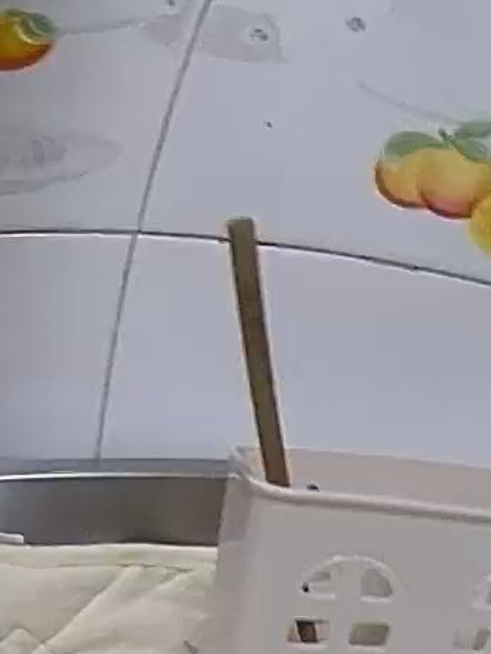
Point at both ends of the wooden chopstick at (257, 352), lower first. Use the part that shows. (278, 488) and (239, 217)
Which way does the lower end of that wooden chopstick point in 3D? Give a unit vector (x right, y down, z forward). x=0.16, y=0.90, z=0.41
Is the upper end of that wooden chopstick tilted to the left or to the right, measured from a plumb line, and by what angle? Left by 19 deg
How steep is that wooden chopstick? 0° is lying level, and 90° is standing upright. 63 deg
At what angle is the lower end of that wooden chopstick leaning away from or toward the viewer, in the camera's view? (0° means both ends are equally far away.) Away by 27 deg
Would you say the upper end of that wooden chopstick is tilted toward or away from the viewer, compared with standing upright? Toward
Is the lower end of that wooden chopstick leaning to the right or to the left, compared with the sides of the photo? Right
